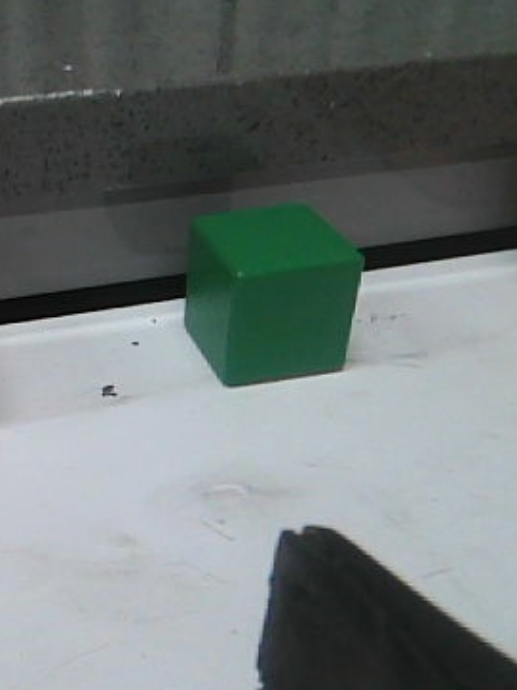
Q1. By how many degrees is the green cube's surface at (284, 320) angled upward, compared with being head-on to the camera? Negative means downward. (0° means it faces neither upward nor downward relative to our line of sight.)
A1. -31

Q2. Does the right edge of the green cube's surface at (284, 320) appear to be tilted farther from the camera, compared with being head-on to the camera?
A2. yes

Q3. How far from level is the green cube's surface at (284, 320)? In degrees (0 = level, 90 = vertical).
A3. 88°

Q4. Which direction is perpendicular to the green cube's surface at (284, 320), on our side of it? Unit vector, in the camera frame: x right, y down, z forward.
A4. (0.36, 0.50, -0.79)

